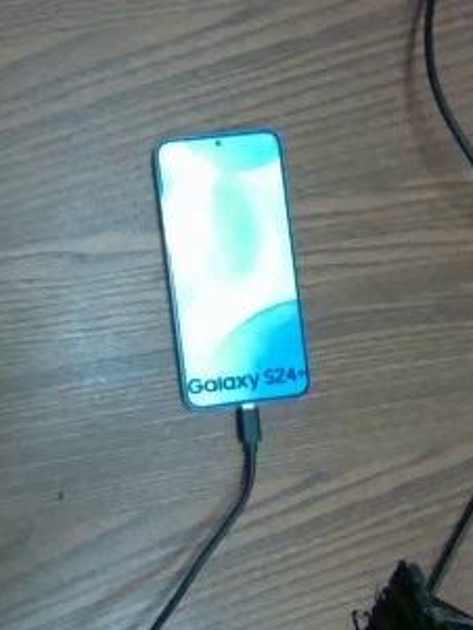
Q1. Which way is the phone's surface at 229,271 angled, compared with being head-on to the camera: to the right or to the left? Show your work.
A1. Normal (right, down, forward): [0.29, -0.08, -0.96]
Result: Right.

